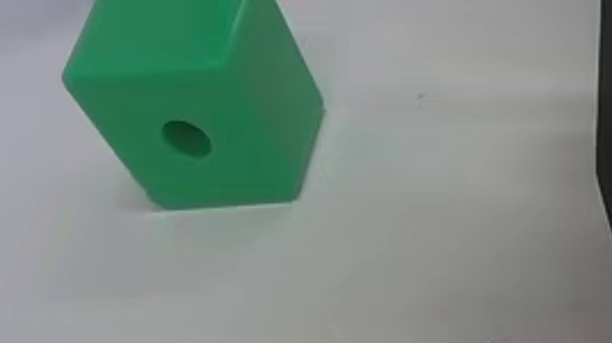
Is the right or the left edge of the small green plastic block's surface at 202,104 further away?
left
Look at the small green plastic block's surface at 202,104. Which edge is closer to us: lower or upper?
upper
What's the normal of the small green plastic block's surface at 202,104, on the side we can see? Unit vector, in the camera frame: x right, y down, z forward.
(-0.18, 0.68, -0.71)
